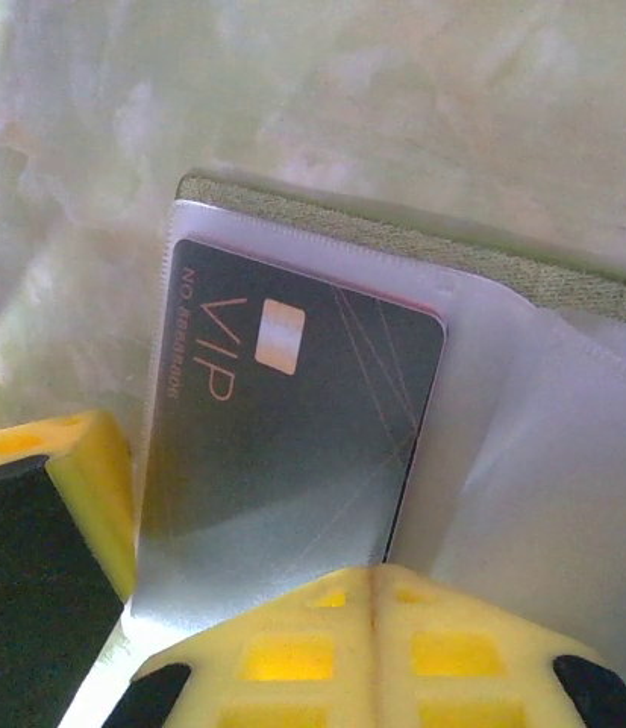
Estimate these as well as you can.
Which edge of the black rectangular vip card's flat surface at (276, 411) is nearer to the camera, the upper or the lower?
Upper.
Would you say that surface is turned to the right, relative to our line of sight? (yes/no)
No.
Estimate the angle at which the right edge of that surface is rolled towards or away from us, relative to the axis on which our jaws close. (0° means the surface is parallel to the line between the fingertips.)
29° towards.
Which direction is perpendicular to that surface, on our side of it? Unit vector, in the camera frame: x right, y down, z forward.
[-0.56, 0.13, -0.82]
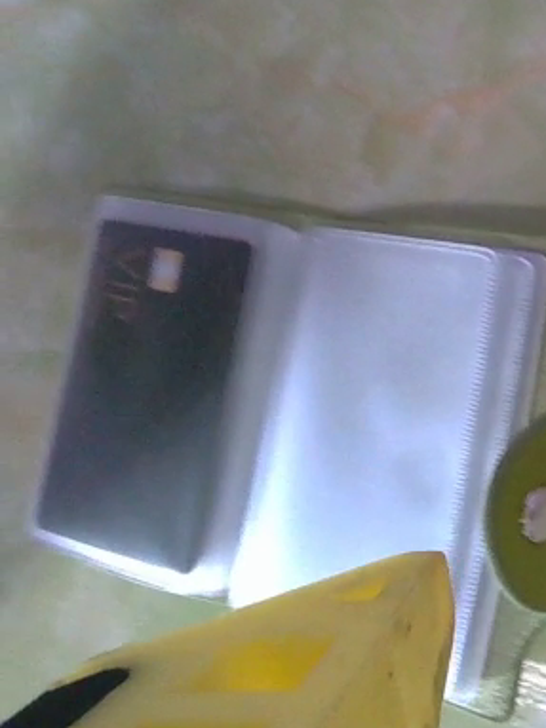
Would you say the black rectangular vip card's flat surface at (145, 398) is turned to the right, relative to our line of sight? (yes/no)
No.
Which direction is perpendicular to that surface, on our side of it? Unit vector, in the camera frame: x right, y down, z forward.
[-0.65, -0.01, -0.76]
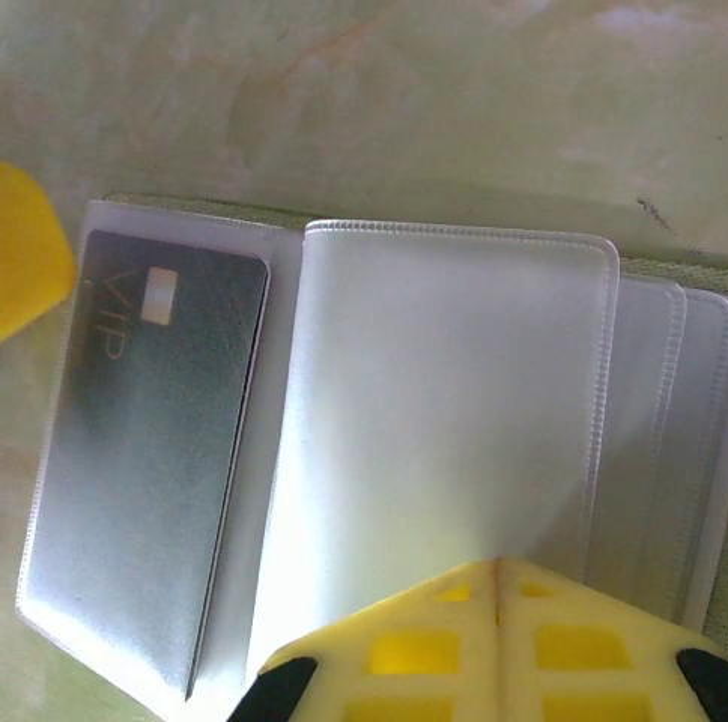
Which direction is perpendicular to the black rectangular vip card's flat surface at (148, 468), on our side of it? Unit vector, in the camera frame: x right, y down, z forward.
[-0.58, -0.02, -0.82]
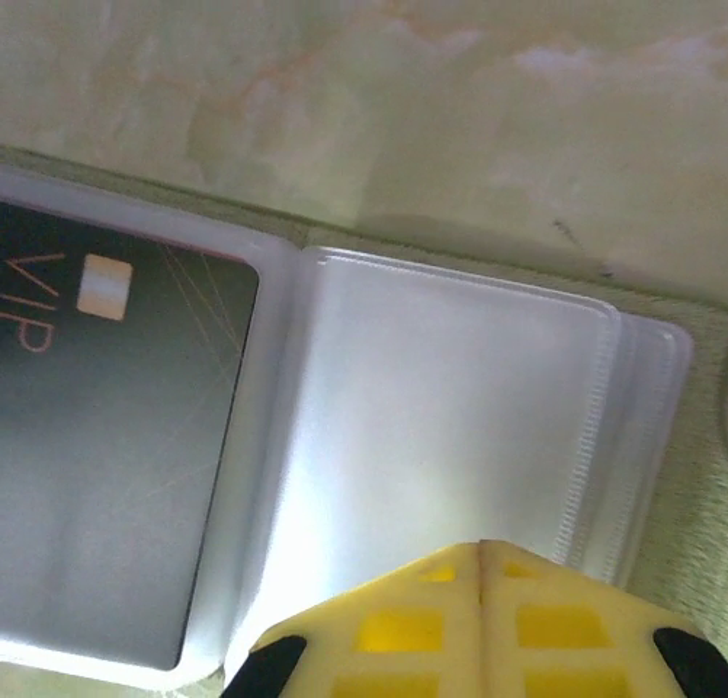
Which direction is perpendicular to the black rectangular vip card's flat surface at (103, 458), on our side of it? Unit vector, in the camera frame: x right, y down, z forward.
[-0.17, 0.15, -0.97]
